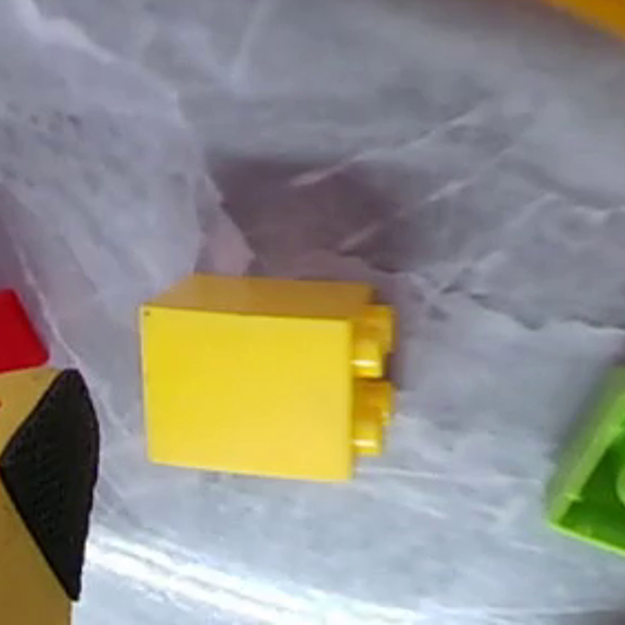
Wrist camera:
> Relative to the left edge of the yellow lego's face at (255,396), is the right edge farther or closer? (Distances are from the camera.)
closer
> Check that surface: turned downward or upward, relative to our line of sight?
down
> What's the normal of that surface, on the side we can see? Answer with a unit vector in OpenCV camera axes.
[-0.19, 0.28, -0.94]
